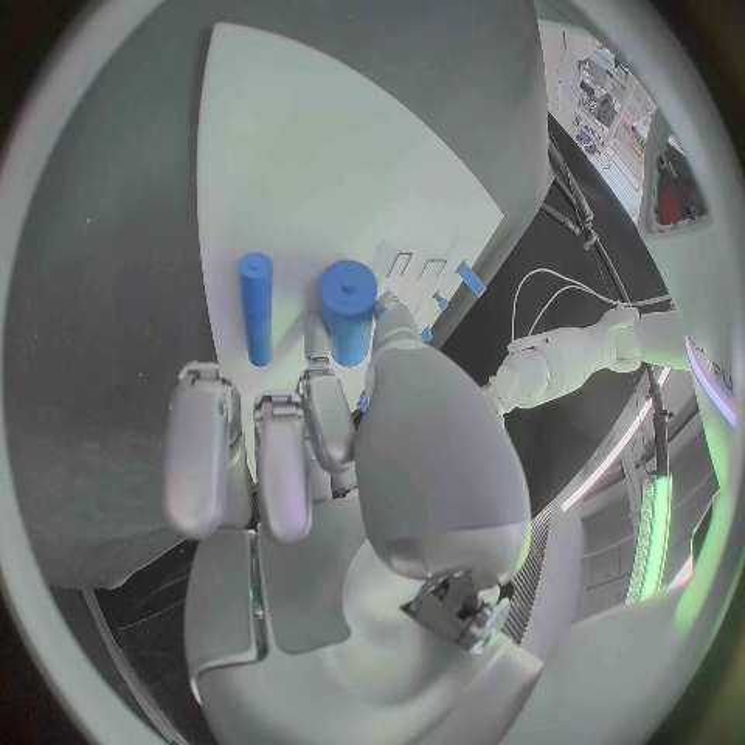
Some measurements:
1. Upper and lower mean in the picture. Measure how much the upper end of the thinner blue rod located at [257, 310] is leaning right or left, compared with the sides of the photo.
4 degrees left
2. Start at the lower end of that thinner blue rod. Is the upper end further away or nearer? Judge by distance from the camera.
nearer
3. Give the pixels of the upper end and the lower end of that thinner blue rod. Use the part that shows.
[254, 253] and [262, 366]
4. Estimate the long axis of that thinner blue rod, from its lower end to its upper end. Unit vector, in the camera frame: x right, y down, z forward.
[0.34, -0.55, -0.76]
